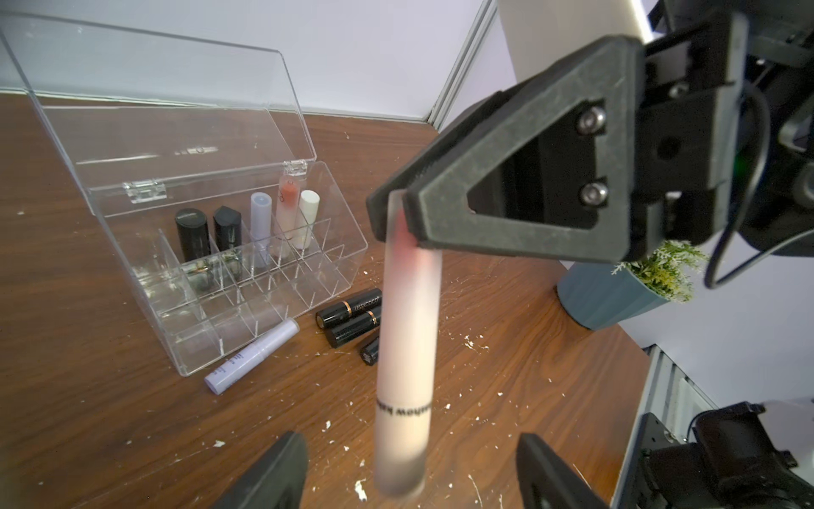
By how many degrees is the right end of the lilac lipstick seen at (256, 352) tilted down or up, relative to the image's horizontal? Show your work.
Ends: right (296, 322); left (209, 388)
Result: 37 degrees up

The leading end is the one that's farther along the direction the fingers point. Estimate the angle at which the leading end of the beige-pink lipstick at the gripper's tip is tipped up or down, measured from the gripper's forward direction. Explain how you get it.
Ends: upper (409, 191); lower (404, 498)
Axis, lower to upper (right, down, forward): [0.02, -1.00, -0.04]
Fingers: [0.00, -0.39, 0.92]
Result: 69 degrees up

